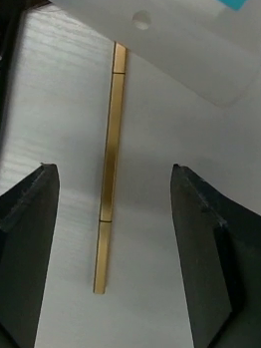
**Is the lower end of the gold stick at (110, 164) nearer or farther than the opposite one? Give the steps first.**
Ends: lower (98, 293); upper (121, 43)
Axis, upper to lower (right, down, forward): x=-0.10, y=0.95, z=0.29
Result: farther

